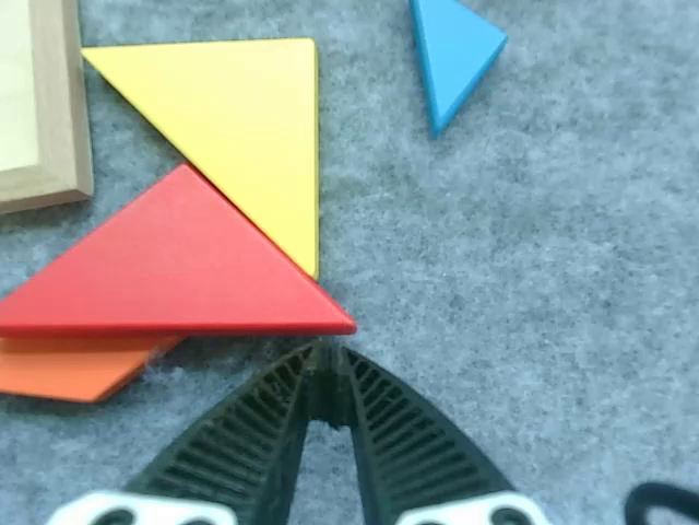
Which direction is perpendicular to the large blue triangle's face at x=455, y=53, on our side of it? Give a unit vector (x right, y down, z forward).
[-0.07, -0.13, -0.99]
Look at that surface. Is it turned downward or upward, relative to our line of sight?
upward
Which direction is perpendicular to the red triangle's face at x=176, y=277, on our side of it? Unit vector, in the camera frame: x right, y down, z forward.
[-0.06, -0.33, -0.94]
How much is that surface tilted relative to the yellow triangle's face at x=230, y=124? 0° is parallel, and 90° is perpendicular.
11°
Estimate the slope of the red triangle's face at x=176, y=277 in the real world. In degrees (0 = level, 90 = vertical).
11°
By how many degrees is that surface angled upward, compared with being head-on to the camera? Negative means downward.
19
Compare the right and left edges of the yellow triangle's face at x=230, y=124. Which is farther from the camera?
the left edge
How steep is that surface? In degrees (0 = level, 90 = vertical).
1°
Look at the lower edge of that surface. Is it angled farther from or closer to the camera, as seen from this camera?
closer to the camera
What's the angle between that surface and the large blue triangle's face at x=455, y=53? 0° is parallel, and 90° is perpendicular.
1°
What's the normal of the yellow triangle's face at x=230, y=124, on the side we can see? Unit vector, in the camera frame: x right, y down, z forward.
[-0.08, -0.14, -0.99]
